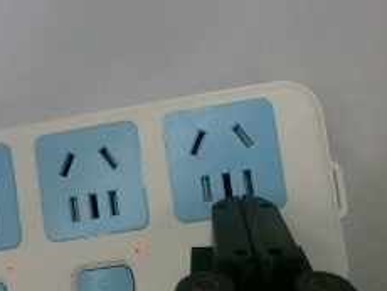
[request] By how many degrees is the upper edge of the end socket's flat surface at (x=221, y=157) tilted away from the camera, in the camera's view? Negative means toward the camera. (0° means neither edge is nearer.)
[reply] 9
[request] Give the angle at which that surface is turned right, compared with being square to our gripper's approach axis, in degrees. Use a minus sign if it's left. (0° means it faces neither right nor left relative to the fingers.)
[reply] -5
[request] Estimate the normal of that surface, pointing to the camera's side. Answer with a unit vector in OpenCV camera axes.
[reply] (-0.13, -0.18, -0.97)
